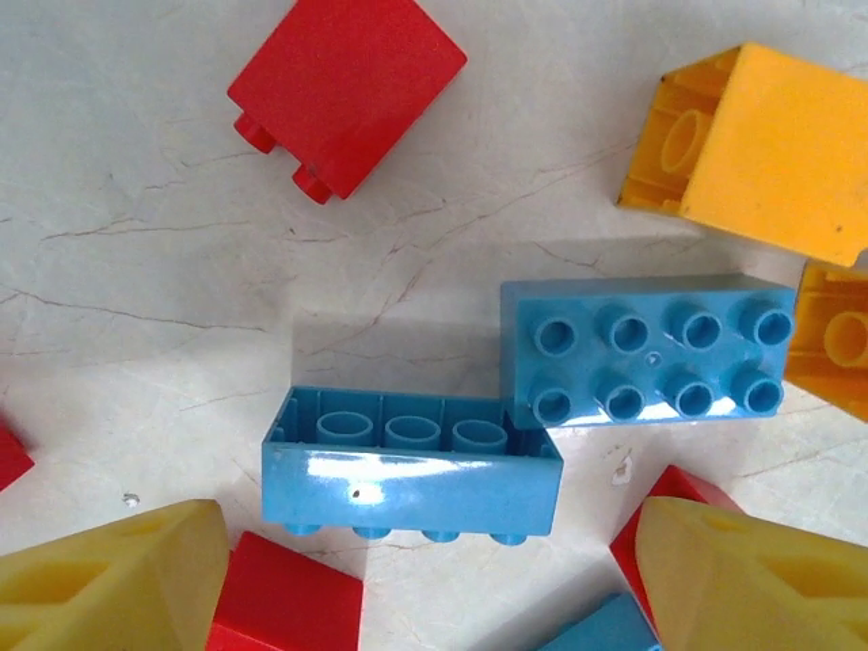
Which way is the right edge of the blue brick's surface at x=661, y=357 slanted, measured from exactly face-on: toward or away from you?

away

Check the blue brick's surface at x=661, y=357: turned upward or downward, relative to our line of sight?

down

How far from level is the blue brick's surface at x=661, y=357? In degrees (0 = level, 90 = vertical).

5°

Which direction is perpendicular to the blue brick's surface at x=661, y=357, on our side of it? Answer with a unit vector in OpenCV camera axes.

[0.07, 0.18, -0.98]

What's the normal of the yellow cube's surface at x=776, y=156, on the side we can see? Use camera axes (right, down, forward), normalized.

[0.05, 0.27, -0.96]

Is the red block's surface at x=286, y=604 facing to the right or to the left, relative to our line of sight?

right

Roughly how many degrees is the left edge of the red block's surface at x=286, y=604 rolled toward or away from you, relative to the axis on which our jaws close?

31° toward

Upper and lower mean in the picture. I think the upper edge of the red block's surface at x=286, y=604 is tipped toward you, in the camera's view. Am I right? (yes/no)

no

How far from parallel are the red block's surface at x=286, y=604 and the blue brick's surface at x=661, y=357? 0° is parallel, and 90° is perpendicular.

83°

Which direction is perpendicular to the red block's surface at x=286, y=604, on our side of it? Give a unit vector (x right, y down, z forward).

[0.52, -0.82, -0.25]

